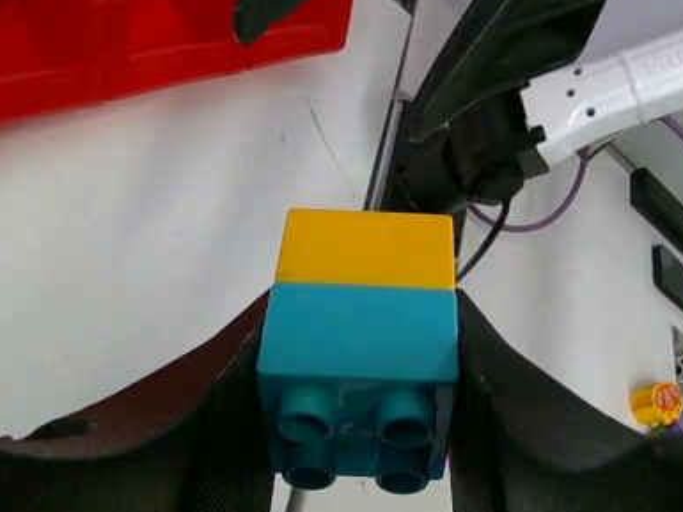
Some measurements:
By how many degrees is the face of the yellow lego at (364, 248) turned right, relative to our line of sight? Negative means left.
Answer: 0
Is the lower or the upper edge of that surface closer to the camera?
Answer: The lower edge
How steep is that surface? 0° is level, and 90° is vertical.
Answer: 42°
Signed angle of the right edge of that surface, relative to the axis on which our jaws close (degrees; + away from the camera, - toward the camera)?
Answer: 2
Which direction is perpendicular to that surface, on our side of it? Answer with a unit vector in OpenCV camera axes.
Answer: [-0.02, -0.68, -0.73]
